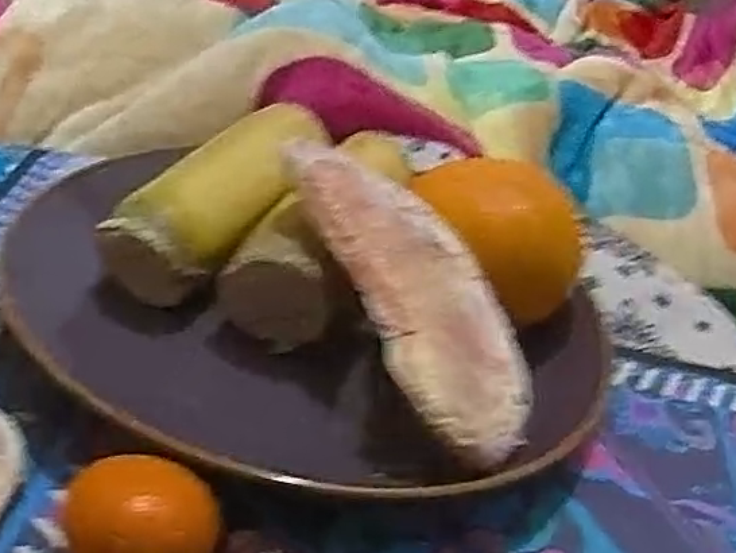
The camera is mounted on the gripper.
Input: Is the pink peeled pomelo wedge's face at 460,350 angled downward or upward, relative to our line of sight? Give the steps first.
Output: Normal (right, down, forward): (0.47, -0.67, -0.57)
Result: Upward.
